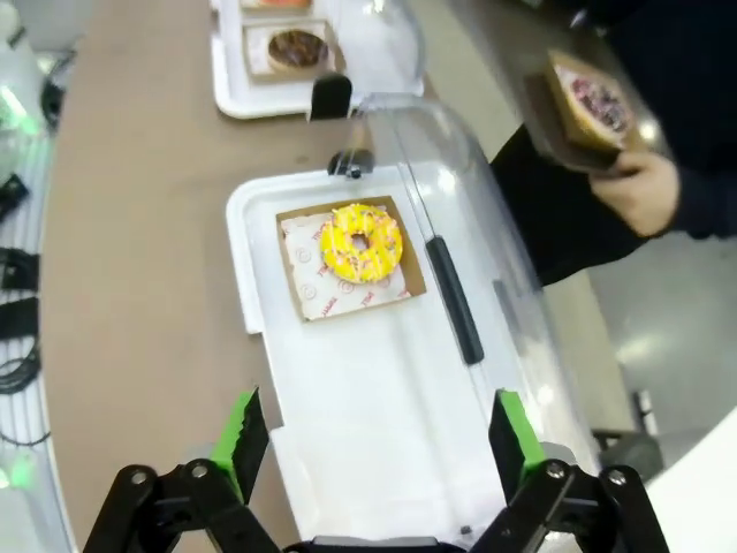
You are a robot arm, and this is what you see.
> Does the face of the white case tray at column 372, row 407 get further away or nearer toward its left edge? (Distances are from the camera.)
nearer
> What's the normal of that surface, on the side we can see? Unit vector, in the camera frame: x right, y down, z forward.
x=0.24, y=-0.36, z=-0.90
